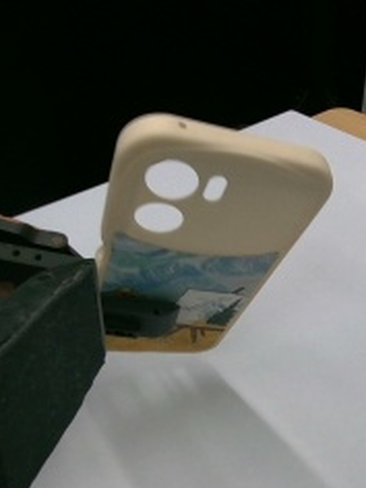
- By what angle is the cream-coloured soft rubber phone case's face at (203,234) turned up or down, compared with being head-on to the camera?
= down by 52 degrees
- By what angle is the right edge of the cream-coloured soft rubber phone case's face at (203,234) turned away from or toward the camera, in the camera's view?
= away from the camera by 4 degrees
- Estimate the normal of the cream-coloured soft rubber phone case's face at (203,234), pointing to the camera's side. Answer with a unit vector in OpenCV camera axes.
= (0.02, 0.79, -0.61)
